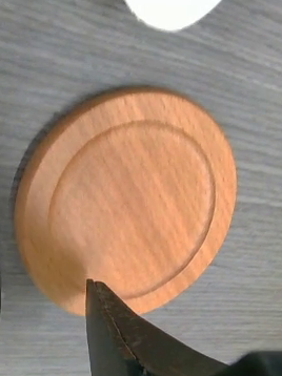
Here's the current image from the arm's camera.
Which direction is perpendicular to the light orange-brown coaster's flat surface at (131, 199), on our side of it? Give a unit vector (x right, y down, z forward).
(0.48, 0.26, -0.84)
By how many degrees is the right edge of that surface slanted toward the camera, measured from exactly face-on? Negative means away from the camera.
-28
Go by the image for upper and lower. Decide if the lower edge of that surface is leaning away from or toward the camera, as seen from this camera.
away from the camera
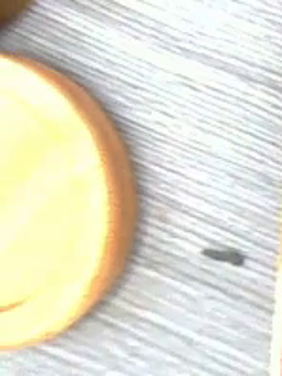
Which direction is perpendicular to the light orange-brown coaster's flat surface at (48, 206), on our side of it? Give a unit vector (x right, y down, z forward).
(-0.63, -0.09, -0.78)
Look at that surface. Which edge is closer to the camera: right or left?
the right edge
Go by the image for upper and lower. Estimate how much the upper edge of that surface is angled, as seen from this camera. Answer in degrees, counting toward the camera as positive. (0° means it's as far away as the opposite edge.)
-5
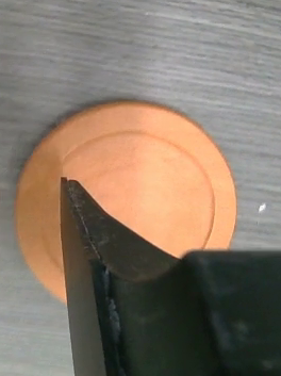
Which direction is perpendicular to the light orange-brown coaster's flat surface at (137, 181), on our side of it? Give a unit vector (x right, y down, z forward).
(0.27, 0.29, -0.92)
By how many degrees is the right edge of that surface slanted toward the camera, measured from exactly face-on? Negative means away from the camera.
-16
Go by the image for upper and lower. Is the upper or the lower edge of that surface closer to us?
the upper edge
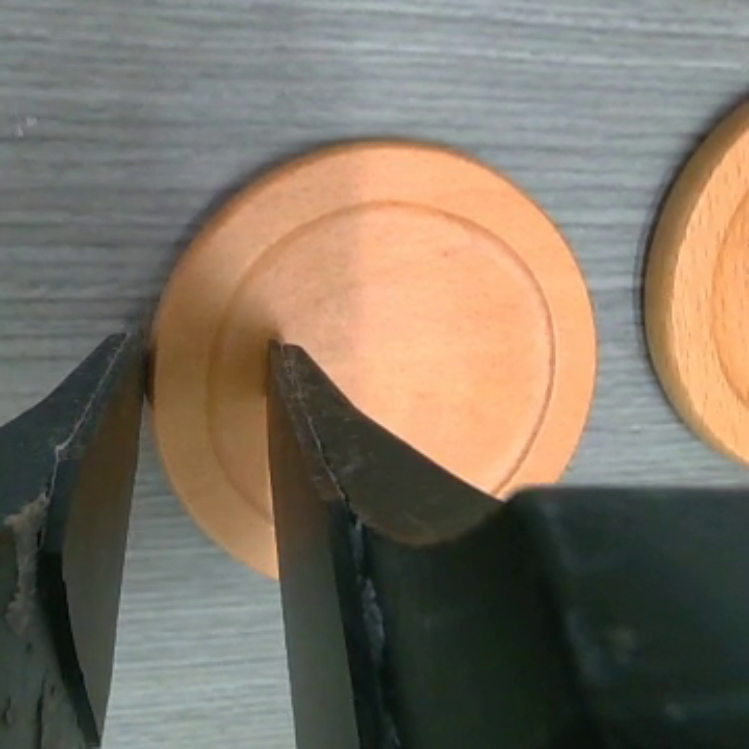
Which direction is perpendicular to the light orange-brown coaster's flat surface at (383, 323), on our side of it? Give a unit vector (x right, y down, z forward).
(0.33, 0.30, -0.89)
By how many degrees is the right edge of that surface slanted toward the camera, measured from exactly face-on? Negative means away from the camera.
-21
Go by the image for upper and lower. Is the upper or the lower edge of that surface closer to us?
the upper edge
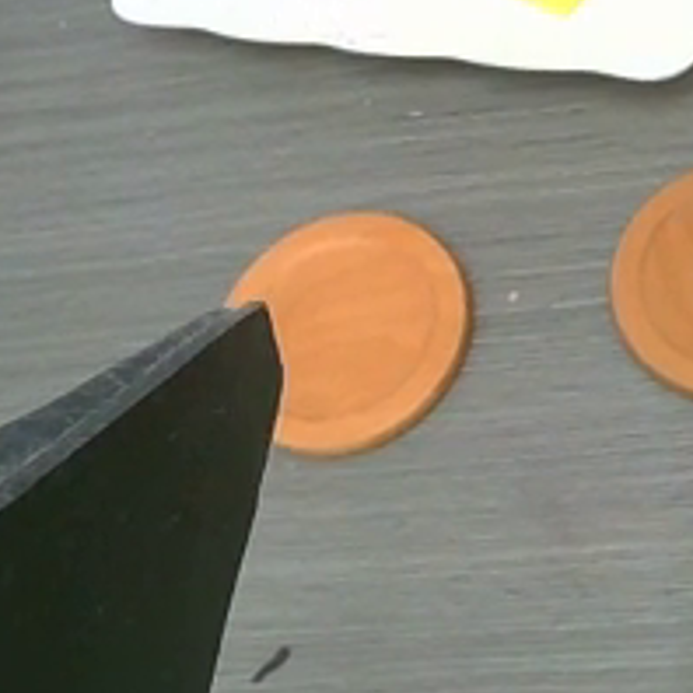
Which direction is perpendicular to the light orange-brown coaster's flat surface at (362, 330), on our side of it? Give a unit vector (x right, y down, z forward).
(-0.35, -0.43, -0.83)
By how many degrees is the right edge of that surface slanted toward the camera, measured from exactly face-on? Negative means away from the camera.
22
